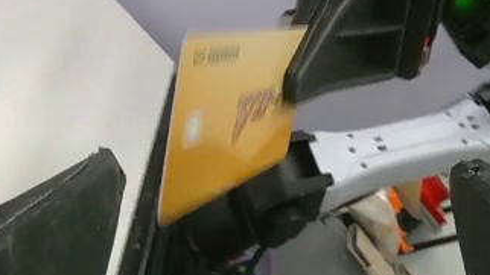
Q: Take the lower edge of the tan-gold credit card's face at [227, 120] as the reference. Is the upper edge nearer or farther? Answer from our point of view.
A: Nearer.
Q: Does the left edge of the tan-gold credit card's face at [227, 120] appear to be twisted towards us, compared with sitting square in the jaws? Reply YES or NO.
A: YES
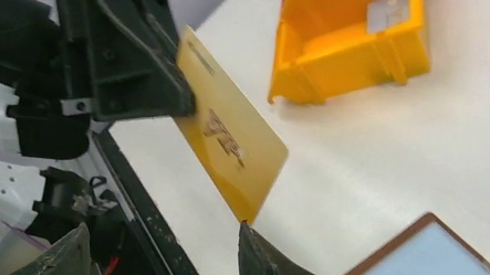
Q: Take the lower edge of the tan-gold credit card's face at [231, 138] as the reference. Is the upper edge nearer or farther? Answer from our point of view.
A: Nearer.
